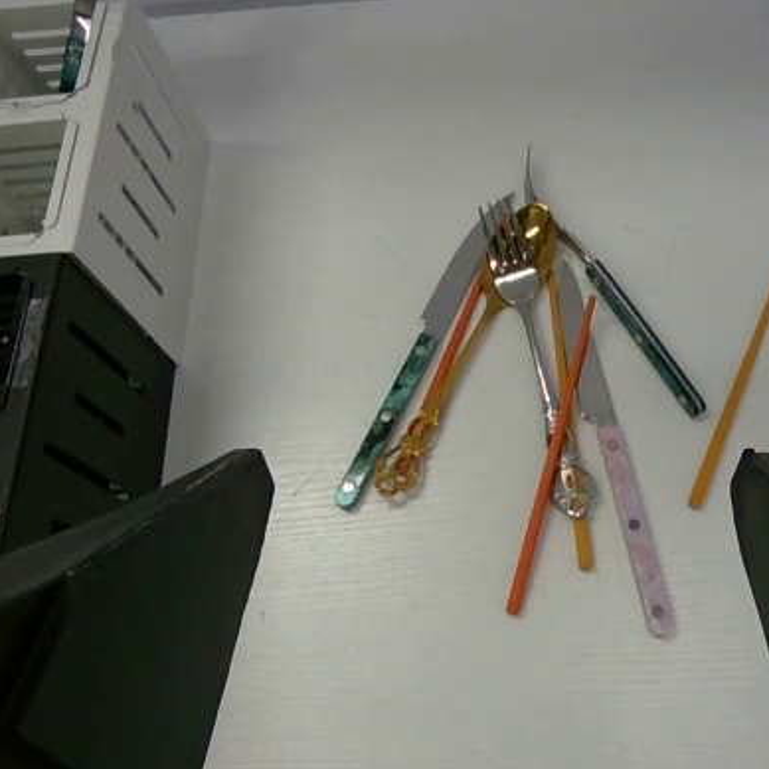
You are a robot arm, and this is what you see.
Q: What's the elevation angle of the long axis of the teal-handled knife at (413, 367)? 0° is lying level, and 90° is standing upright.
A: 2°
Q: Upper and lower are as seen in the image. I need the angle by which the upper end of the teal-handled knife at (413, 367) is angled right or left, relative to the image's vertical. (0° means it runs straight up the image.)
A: 27° right
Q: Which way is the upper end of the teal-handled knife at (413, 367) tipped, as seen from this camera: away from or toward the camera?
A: Away
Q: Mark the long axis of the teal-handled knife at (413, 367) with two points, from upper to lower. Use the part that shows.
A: (482, 229) and (342, 508)
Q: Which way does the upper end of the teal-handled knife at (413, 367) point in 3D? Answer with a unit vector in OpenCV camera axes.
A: x=0.43, y=-0.84, z=0.33
